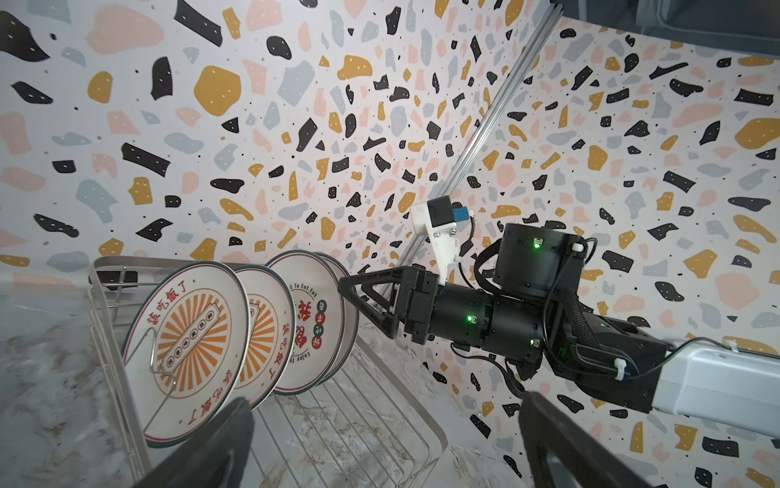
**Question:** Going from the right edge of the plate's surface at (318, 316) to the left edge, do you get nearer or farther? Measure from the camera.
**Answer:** farther

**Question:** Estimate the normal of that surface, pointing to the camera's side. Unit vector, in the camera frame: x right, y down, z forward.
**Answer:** (-0.30, -0.27, -0.91)

